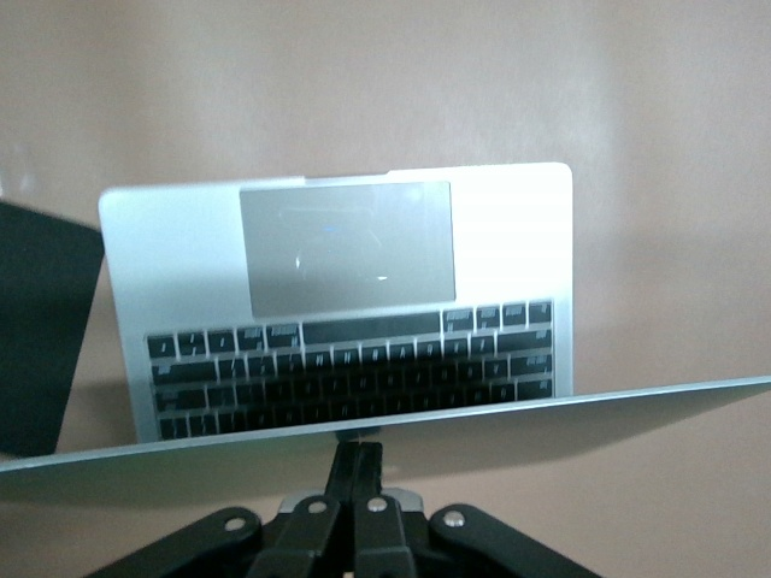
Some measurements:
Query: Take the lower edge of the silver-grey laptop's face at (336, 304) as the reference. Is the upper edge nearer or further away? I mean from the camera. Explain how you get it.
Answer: Normal (right, down, forward): x=0.11, y=0.13, z=-0.99
Result: Nearer
